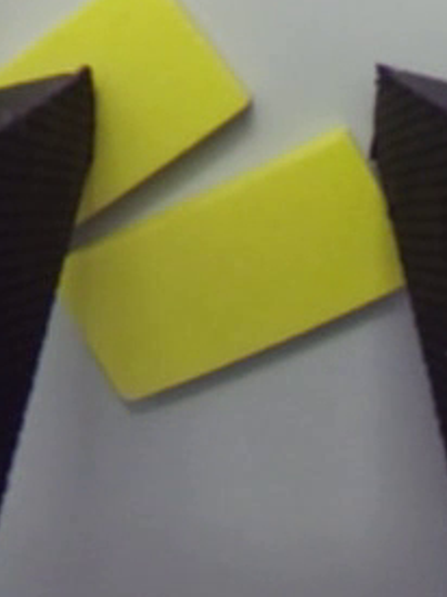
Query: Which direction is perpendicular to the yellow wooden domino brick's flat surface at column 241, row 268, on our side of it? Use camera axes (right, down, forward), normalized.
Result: x=-0.09, y=0.37, z=-0.92
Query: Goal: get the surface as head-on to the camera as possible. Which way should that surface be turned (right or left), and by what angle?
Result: Turn it 5 degrees right.
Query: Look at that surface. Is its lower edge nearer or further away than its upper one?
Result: Further away.
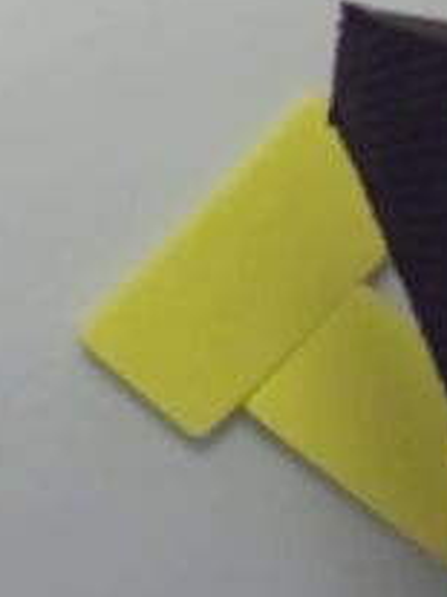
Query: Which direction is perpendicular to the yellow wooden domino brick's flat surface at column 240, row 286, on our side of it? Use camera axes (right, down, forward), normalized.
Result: x=0.06, y=0.25, z=-0.97
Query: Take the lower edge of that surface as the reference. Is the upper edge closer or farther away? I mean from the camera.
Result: Closer.
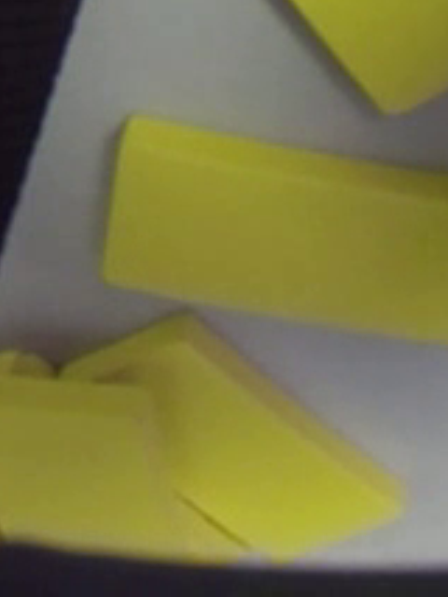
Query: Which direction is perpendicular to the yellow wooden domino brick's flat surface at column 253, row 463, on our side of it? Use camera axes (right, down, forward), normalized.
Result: x=-0.09, y=0.64, z=-0.76
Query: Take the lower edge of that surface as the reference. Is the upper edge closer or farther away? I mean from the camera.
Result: Closer.
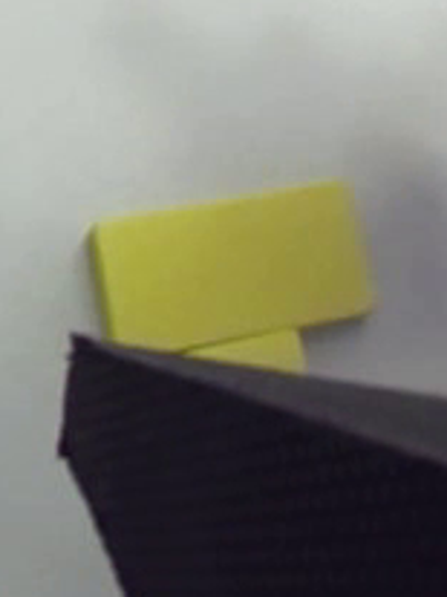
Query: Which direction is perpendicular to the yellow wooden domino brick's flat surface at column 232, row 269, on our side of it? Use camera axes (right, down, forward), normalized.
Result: x=0.27, y=-0.21, z=-0.94
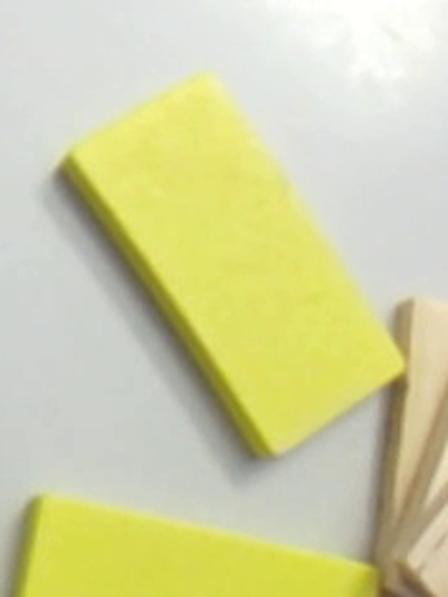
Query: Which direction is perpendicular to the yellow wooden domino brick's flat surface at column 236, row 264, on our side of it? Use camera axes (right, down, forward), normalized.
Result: x=0.33, y=-0.18, z=-0.93
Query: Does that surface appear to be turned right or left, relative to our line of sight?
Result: Right.
